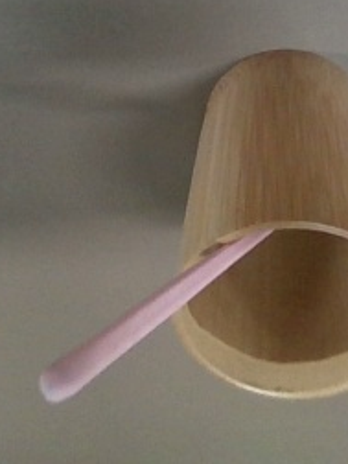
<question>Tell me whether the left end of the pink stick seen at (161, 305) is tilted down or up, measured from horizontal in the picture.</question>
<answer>down</answer>
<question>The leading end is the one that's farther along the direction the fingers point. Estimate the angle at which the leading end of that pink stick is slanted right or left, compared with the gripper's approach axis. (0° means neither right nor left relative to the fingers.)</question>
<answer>25 degrees right</answer>
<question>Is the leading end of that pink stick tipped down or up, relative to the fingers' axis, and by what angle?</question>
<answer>4 degrees down</answer>
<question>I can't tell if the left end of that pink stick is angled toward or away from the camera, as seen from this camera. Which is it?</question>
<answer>toward</answer>
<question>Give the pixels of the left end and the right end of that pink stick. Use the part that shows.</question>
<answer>(43, 395) and (268, 224)</answer>
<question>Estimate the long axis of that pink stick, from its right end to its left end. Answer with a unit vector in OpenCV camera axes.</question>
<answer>x=-0.50, y=0.29, z=-0.81</answer>
